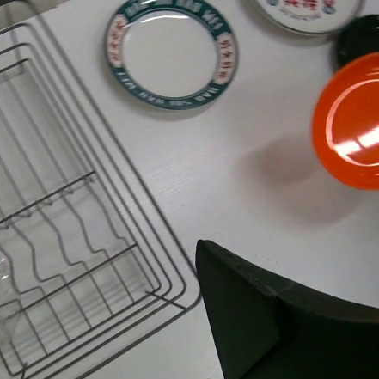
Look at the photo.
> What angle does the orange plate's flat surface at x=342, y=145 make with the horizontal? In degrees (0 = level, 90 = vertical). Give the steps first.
Normal (right, down, forward): x=0.21, y=0.02, z=-0.98
Up: x=0.30, y=-0.25, z=-0.92
Result: 17 degrees
